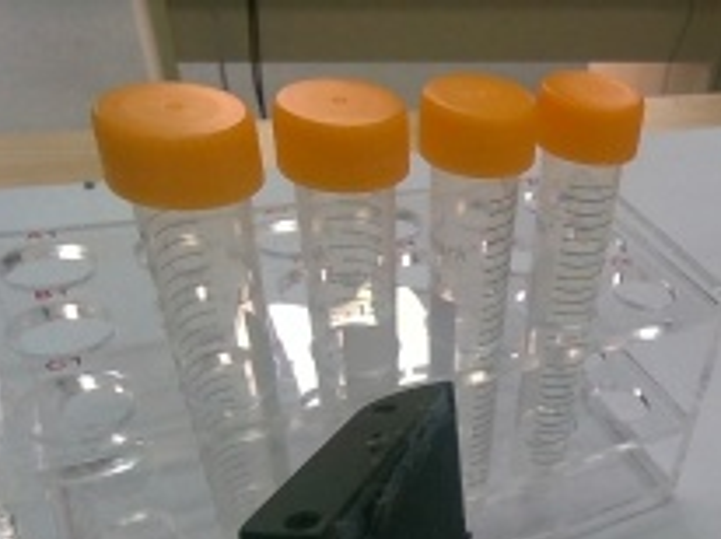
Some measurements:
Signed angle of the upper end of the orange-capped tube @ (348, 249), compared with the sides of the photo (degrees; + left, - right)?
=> 4
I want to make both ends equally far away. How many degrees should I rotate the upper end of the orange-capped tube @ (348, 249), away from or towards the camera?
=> Turn it away from the camera by 36°.
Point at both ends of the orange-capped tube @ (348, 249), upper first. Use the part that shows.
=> (337, 80) and (358, 404)
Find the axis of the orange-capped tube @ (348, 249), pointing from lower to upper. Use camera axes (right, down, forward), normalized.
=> (-0.02, -0.81, -0.58)
